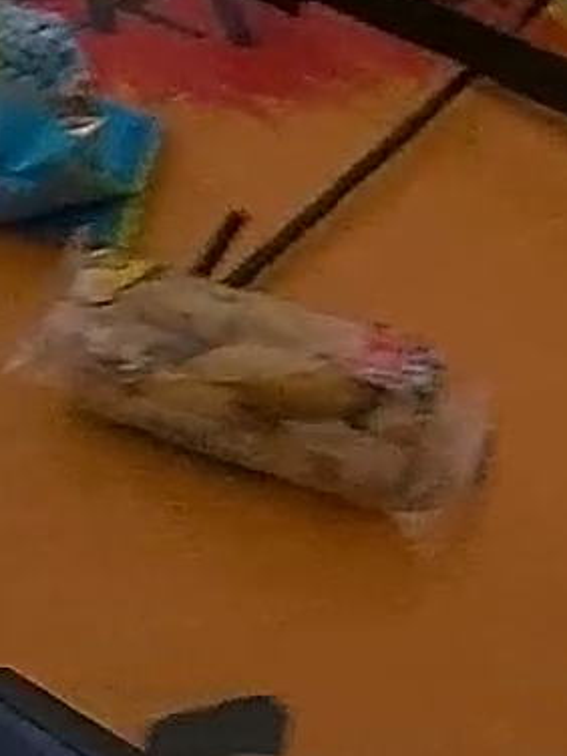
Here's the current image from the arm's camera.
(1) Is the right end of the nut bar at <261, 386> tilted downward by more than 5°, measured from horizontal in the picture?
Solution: Yes
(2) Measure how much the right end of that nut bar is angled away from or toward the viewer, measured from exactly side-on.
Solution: Toward the viewer by 3°
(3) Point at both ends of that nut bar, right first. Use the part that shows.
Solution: <487, 461> and <32, 314>
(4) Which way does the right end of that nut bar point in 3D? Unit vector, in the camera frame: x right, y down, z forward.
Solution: (0.96, 0.29, -0.04)
